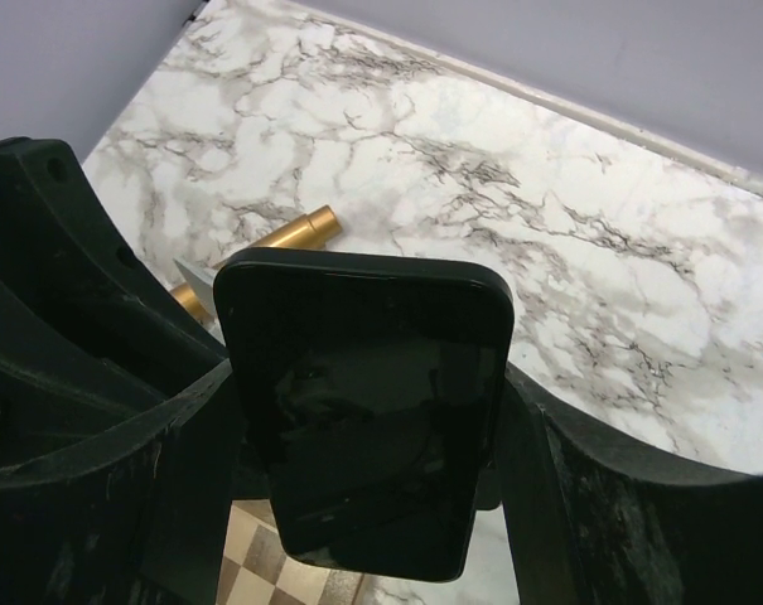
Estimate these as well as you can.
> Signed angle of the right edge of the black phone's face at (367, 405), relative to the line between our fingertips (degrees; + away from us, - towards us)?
-6
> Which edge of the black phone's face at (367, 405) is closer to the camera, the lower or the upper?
Upper.
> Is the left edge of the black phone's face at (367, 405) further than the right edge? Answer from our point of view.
Yes.
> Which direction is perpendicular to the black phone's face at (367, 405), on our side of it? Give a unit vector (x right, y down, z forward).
x=-0.11, y=0.55, z=-0.83
